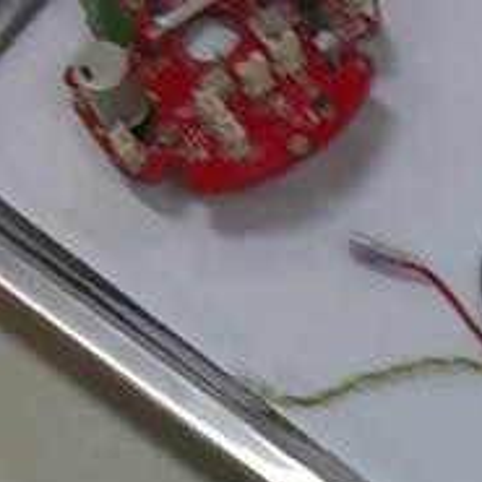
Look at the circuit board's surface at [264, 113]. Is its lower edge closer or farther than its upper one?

closer

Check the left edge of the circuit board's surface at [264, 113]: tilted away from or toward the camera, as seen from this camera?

away

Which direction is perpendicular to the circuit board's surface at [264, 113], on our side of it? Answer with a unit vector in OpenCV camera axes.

[-0.28, -0.55, -0.79]

